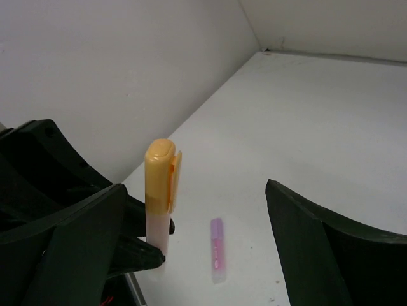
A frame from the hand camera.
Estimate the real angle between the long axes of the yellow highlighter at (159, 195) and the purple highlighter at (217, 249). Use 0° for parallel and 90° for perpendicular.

74°

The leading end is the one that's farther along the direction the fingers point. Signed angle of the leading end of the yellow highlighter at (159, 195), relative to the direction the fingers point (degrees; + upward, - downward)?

70

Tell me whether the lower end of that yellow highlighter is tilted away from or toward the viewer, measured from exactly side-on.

Away

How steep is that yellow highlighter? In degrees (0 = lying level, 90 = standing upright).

50°

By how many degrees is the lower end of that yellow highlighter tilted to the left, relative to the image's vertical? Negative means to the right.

3

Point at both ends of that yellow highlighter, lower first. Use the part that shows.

(157, 255) and (162, 139)

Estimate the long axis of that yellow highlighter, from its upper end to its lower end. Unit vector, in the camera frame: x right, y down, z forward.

x=-0.12, y=0.86, z=0.50

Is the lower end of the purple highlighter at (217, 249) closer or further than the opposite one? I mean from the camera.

Closer

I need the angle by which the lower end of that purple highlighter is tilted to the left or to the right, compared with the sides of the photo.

2° right

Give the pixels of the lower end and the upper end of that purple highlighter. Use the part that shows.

(219, 283) and (216, 218)

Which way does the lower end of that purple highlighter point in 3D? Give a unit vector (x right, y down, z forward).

x=0.00, y=0.72, z=-0.69

